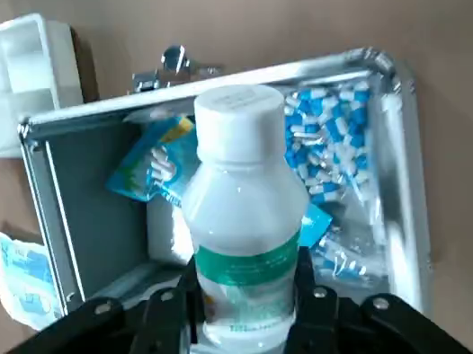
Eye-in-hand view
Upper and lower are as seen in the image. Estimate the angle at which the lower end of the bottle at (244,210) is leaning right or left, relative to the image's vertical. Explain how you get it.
Ends: lower (249,353); upper (241,85)
Result: right by 2 deg
